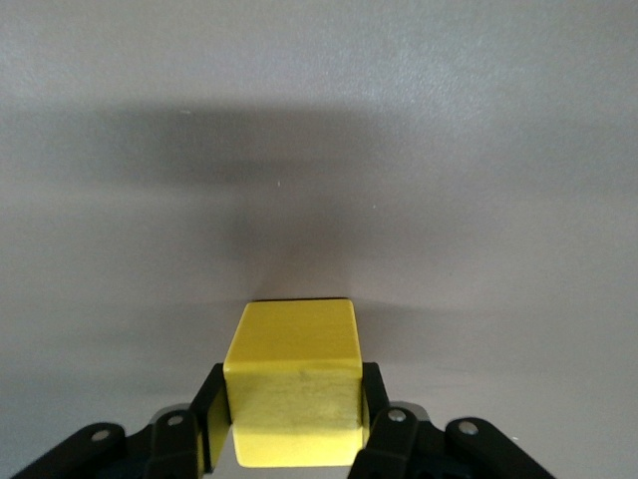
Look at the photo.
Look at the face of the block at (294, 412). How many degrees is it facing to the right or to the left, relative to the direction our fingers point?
Left by 2 deg
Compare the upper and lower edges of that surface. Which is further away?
Lower
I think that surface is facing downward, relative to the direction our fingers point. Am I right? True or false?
True
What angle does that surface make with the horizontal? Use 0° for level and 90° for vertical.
2 deg
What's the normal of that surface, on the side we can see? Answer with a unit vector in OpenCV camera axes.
[-0.03, 0.29, -0.96]
